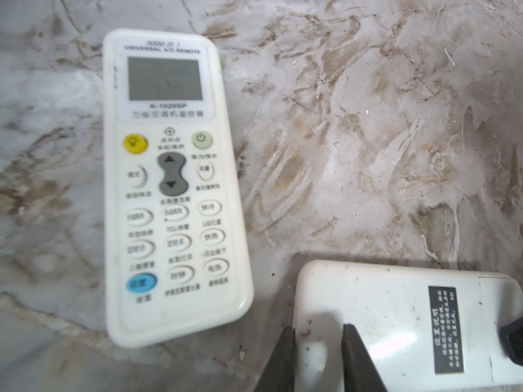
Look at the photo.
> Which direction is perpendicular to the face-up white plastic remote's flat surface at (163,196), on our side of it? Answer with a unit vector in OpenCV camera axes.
[0.04, -0.34, -0.94]
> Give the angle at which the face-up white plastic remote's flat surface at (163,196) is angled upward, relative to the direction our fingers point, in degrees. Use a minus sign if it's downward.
44
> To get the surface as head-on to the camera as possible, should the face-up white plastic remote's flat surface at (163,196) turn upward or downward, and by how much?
Turn it down by 21°.
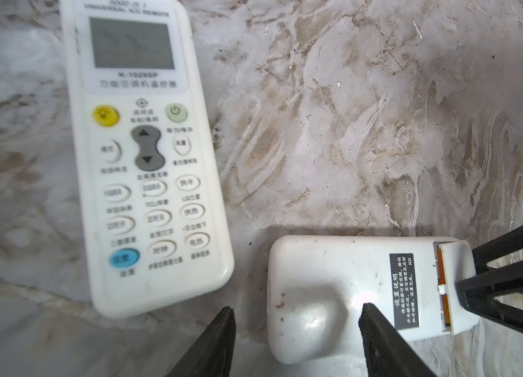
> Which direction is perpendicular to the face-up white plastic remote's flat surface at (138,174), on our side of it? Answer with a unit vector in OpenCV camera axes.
[0.17, -0.23, -0.96]
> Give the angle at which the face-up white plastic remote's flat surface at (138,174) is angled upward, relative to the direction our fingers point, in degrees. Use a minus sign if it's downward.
38
